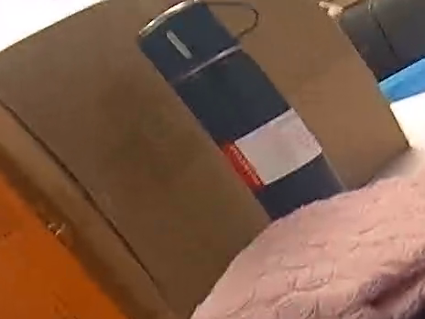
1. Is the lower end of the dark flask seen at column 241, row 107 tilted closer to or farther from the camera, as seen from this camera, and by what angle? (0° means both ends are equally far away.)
1° farther.
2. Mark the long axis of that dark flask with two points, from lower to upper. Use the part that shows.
column 317, row 205 and column 158, row 16
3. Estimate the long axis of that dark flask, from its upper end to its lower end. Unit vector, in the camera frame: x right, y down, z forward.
[0.60, 0.80, 0.05]
